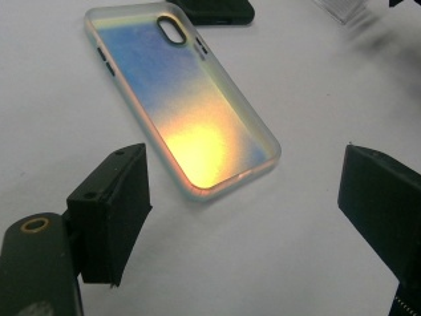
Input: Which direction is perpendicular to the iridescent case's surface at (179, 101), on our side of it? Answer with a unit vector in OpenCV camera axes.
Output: (0.32, -0.48, -0.82)
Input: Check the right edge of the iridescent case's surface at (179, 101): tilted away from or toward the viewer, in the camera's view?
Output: away
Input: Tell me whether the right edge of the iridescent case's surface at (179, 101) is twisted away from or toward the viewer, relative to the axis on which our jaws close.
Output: away
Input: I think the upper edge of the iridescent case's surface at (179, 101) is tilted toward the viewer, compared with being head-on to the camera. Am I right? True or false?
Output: false
